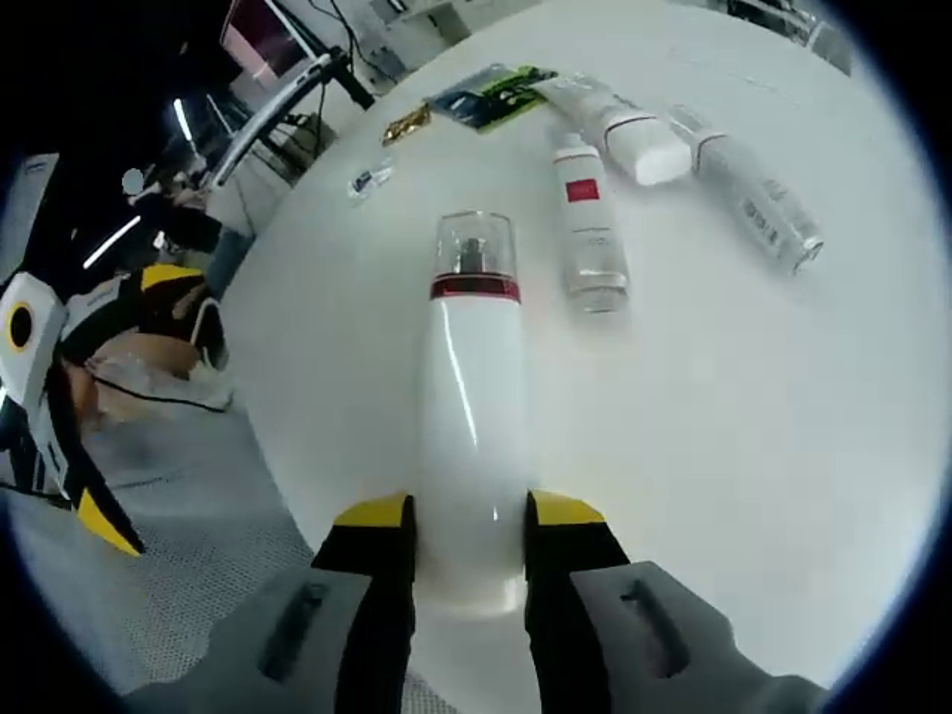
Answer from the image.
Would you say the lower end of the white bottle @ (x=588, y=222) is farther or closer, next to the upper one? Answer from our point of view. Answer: Closer
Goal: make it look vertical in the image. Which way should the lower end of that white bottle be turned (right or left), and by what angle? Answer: Turn it left by 10°
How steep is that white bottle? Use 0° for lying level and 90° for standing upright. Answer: 2°
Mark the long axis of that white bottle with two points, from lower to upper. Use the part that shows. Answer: (x=600, y=311) and (x=568, y=134)
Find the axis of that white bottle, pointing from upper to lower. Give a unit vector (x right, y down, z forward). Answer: (-0.06, 0.96, -0.27)
